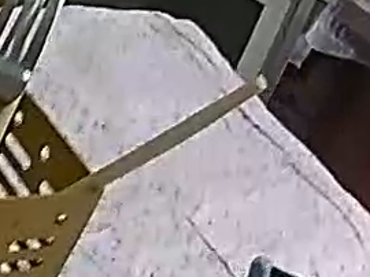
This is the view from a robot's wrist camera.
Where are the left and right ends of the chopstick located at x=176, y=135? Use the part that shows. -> x=85, y=188 and x=264, y=80
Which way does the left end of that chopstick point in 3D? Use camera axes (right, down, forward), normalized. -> x=-0.81, y=0.43, z=0.40
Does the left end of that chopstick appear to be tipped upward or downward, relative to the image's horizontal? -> down
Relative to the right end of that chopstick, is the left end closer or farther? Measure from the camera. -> farther
